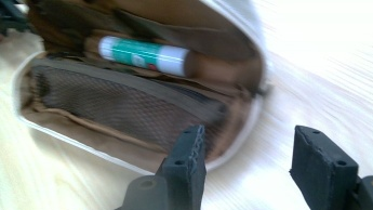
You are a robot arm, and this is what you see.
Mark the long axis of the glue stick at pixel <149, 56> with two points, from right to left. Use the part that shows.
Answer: <194, 65> and <98, 46>
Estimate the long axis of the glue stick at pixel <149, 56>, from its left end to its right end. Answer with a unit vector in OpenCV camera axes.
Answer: x=0.82, y=0.22, z=-0.52
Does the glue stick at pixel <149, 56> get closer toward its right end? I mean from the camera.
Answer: Yes.
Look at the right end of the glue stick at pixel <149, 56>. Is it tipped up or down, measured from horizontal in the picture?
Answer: Down.
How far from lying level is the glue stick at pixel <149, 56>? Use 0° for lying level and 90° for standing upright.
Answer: 2°.
